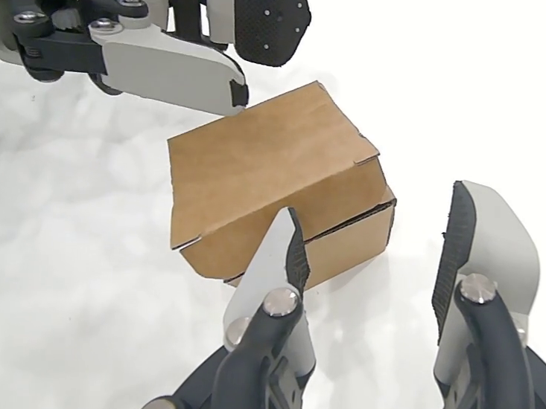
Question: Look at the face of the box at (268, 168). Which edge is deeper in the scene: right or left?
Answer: Left.

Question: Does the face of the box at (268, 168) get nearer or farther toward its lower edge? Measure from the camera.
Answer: Nearer.

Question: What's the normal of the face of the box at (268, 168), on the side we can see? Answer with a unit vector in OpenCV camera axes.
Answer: (-0.31, -0.60, -0.73)

